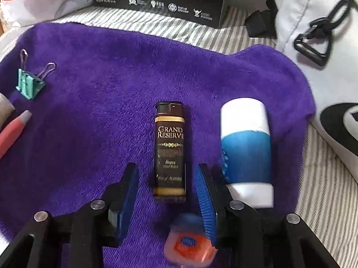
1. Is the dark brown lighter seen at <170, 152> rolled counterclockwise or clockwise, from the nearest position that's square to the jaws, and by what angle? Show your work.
Ends: upper <168, 101>; lower <171, 202>
Axis, lower to upper (right, down, forward): (-0.04, -0.91, 0.40)
Fingers: (-0.06, -0.33, 0.94)
Result: 2° CCW
